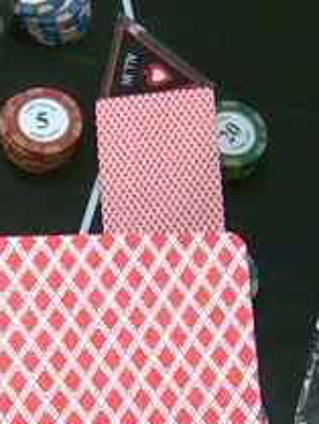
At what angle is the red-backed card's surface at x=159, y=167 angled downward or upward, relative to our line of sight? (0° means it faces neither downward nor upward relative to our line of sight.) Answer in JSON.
{"direction": "up", "degrees": 29}
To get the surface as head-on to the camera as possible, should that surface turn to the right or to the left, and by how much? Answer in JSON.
{"turn": "right", "degrees": 1}
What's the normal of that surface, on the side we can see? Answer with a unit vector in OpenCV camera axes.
[-0.02, -0.44, -0.90]
